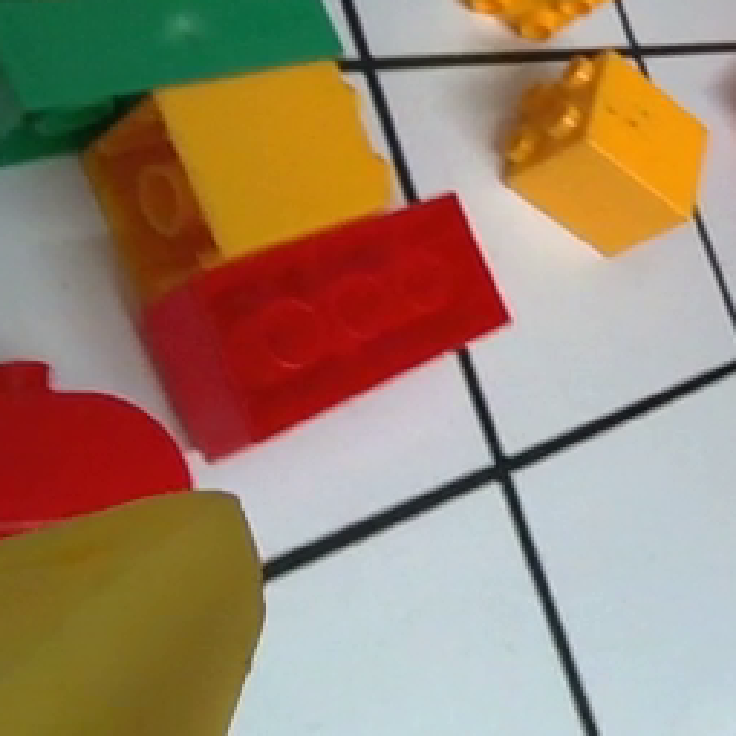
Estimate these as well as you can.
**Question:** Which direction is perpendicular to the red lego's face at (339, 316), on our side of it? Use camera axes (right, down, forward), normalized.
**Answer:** x=0.51, y=-0.19, z=-0.84

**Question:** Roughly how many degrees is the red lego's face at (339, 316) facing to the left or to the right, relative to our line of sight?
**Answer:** 30° to the right

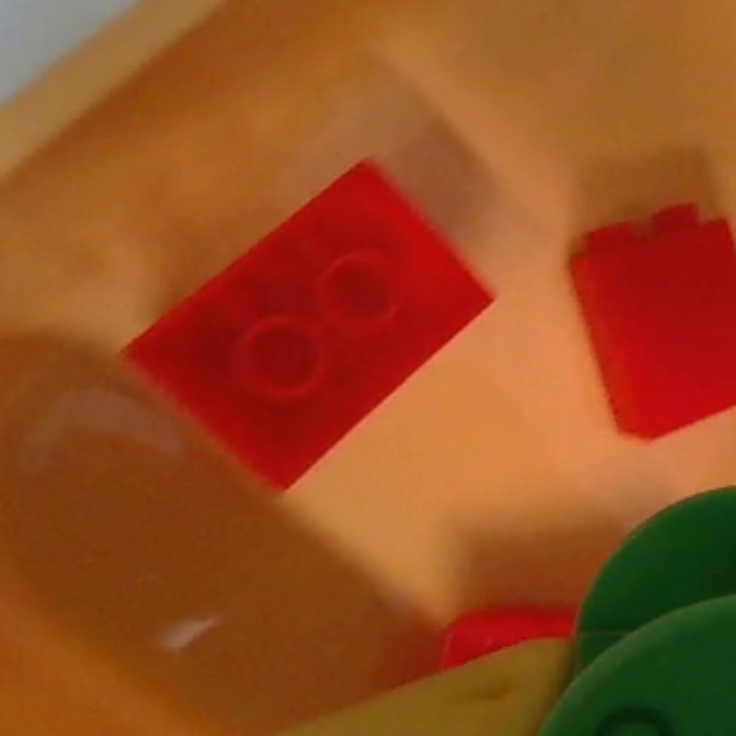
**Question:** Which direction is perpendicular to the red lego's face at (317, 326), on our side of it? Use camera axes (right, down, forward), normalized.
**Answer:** x=0.14, y=0.10, z=-0.98

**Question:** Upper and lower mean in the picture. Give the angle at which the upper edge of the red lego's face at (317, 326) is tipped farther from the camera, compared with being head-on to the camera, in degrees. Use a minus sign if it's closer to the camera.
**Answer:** -4

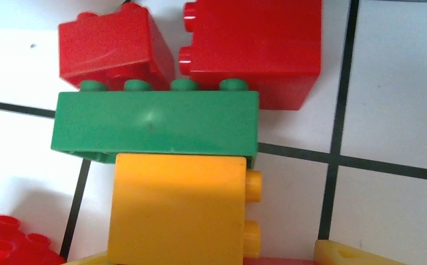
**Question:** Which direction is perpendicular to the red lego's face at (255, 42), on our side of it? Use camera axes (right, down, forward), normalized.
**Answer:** x=-0.13, y=-0.22, z=-0.97

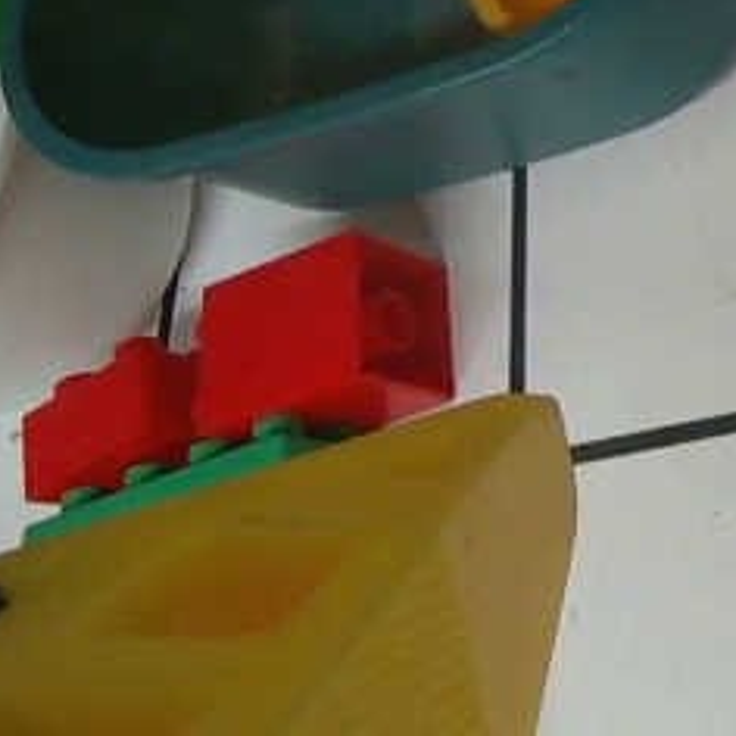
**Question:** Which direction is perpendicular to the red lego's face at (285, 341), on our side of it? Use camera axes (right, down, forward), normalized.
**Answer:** x=-0.62, y=-0.18, z=-0.76

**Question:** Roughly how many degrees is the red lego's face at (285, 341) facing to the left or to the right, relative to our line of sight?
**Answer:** 43° to the left

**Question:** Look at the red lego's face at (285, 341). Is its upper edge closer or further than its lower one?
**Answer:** Further

